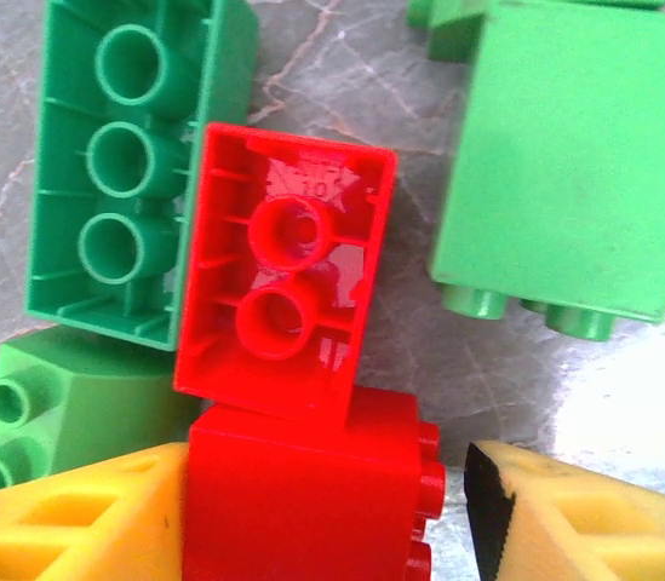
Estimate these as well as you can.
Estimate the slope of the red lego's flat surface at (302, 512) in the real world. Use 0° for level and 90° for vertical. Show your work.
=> Normal (right, down, forward): [-0.14, 0.16, -0.98]
Up: [-0.15, 0.15, -0.98]
Result: 1°.
